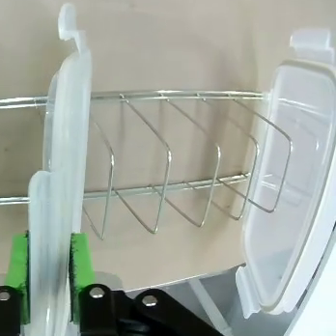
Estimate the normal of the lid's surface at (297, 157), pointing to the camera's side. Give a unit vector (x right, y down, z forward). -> (-1.00, -0.01, -0.09)
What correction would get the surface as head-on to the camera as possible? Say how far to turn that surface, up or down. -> turn it down by 1°
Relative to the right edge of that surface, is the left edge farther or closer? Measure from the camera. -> farther
